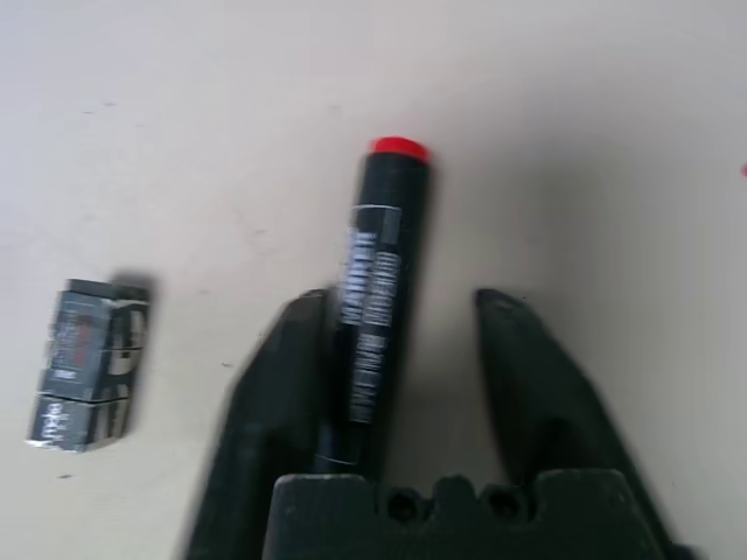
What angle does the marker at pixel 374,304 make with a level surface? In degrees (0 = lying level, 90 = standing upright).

5°

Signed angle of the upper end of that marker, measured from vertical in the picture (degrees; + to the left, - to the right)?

-10

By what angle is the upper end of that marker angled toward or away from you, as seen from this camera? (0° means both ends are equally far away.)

Away by 10°

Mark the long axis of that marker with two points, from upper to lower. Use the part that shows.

402,138 and 345,476

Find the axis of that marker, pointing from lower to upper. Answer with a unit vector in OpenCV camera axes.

[0.17, -0.96, 0.21]

